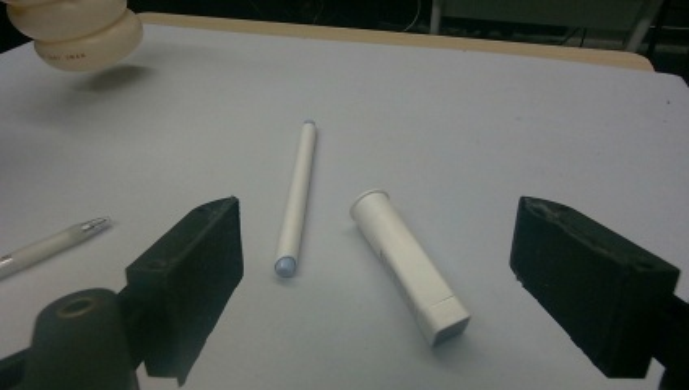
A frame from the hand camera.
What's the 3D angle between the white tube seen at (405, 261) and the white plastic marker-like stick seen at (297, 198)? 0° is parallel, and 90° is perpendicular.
24°
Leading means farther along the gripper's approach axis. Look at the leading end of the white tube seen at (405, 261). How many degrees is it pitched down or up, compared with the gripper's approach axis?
26° up
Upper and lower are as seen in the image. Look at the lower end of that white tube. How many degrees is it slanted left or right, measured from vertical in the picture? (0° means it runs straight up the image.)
33° right
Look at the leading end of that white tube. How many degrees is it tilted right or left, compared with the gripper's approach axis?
25° left
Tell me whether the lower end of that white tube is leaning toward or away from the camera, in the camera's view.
toward
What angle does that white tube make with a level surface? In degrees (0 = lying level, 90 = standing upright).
0°
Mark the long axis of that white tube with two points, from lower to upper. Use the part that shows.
(454, 336) and (361, 194)
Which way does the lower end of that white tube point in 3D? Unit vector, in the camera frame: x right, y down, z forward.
[0.39, 0.64, -0.67]
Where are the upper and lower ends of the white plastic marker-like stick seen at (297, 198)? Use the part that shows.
(311, 120) and (283, 277)
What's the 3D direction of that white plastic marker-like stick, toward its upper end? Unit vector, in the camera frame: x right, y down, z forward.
[0.03, -0.70, 0.71]
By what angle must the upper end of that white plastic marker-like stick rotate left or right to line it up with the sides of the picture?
turn it 10° left
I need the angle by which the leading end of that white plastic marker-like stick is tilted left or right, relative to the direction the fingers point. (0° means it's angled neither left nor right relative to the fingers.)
2° right
